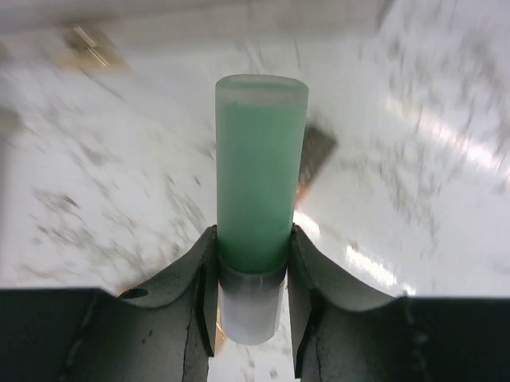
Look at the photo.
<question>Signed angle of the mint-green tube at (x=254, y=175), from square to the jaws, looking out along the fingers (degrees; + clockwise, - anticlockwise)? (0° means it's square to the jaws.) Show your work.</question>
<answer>Ends: upper (x=259, y=74); lower (x=249, y=273)
Axis, lower to upper (right, down, forward): [0.05, -0.87, -0.50]
Fingers: [0.01, -0.77, 0.64]
Result: 4</answer>
